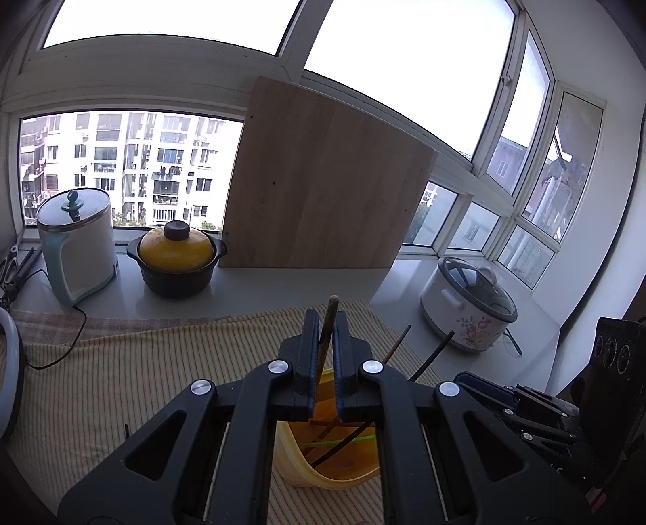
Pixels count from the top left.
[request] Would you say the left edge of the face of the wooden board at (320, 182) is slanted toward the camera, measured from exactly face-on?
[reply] Yep
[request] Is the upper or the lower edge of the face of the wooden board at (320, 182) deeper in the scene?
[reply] The lower edge
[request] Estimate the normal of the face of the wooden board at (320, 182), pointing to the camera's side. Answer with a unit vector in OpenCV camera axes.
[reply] [0.46, 0.53, -0.72]
